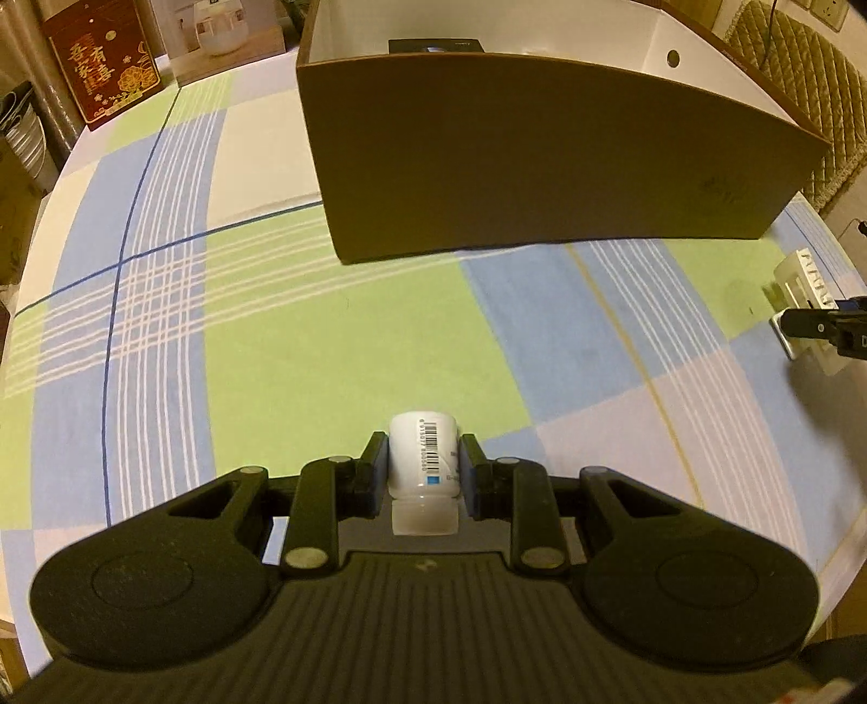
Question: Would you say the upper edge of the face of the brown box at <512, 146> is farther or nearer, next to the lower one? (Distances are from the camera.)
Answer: Nearer.

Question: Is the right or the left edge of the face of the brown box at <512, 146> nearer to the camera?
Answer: Left.

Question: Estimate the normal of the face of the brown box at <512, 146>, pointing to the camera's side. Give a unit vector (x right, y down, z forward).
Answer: [0.16, 0.90, -0.40]

